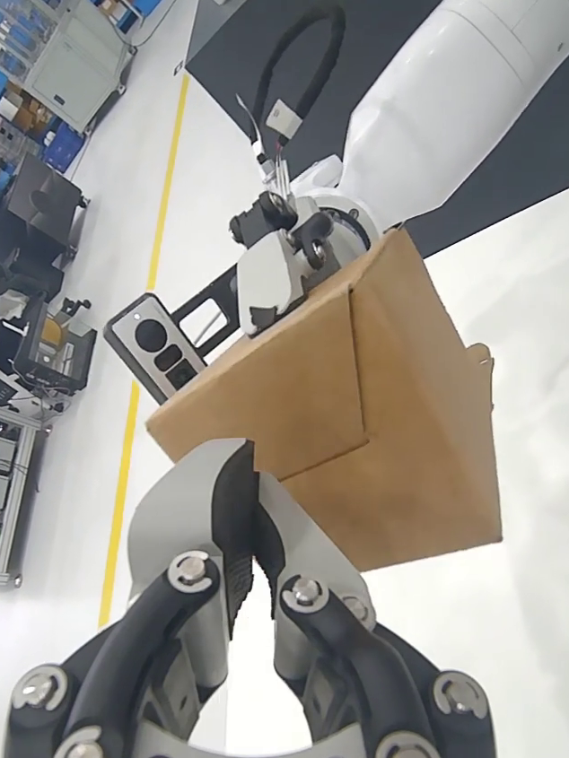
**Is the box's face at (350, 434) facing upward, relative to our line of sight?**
no

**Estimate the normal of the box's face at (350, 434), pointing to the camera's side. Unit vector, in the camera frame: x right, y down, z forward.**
(-0.25, 0.30, -0.92)

